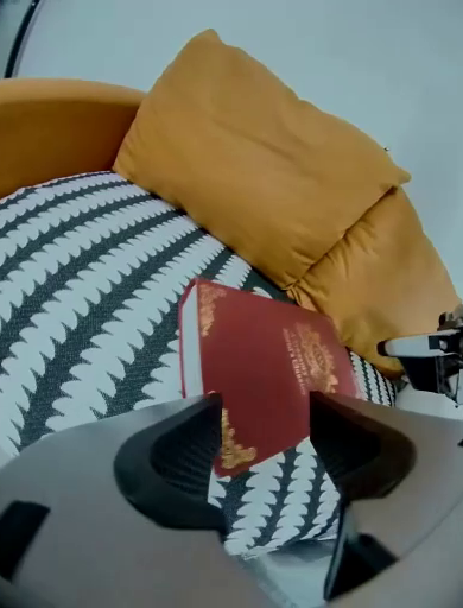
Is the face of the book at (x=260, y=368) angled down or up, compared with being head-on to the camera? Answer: Up
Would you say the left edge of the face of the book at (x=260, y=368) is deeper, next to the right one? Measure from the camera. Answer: No
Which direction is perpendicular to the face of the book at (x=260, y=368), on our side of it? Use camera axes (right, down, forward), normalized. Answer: x=0.50, y=-0.50, z=-0.70
